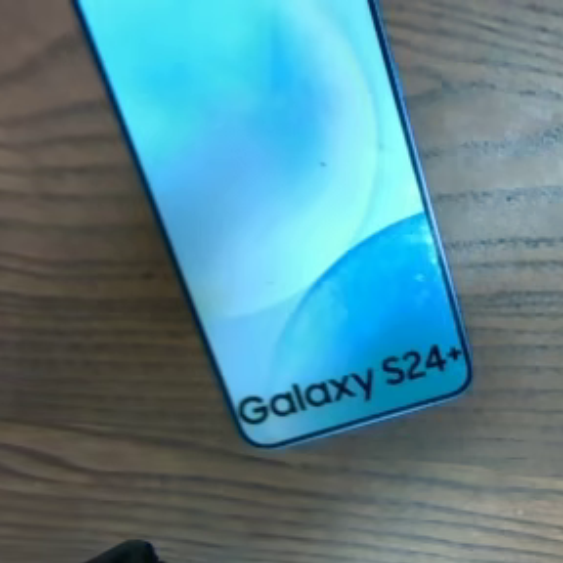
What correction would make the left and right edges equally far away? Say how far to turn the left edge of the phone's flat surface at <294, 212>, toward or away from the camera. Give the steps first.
Normal (right, down, forward): x=-0.16, y=0.15, z=-0.97
Result: Turn it 8° toward the camera
